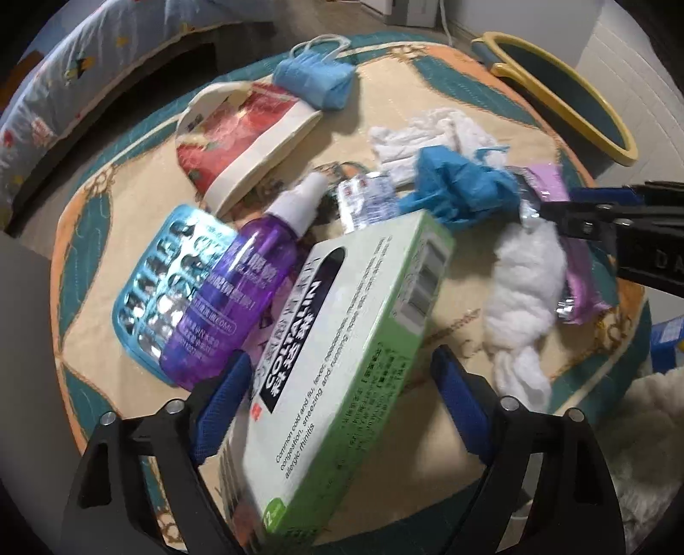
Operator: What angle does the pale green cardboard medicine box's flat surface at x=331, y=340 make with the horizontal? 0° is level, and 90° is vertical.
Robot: 50 degrees
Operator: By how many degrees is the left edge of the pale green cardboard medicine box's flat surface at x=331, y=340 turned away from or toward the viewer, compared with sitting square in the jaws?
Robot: away from the viewer by 50 degrees
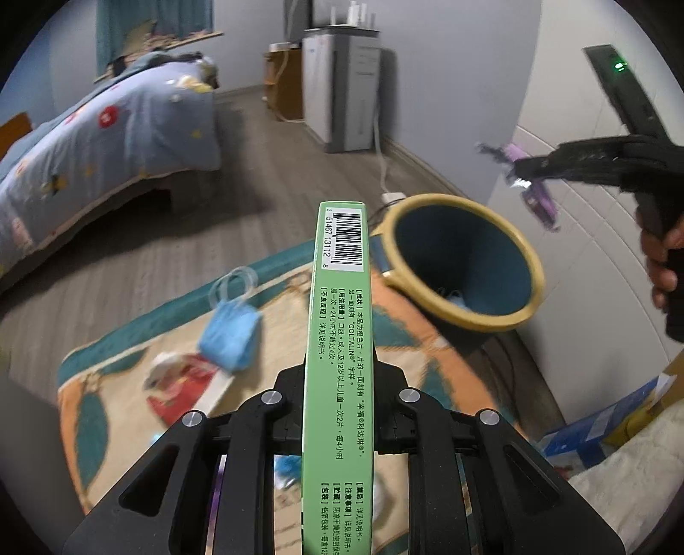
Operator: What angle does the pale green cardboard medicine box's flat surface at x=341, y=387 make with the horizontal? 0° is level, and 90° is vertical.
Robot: 6 degrees
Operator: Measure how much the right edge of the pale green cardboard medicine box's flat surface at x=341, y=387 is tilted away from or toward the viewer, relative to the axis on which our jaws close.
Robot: toward the viewer by 1 degree
